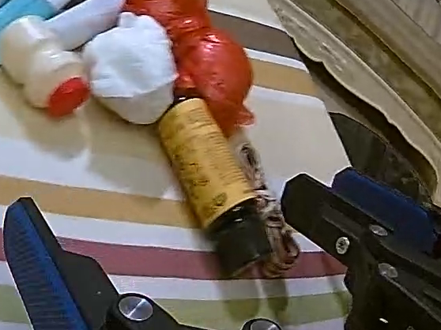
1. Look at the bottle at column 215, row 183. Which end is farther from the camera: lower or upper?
the upper end
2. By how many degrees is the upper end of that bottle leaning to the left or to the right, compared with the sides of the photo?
26° to the left
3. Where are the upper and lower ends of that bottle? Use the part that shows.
column 170, row 99 and column 252, row 269
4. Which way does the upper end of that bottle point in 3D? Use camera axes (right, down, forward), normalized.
x=-0.49, y=-0.83, z=0.27
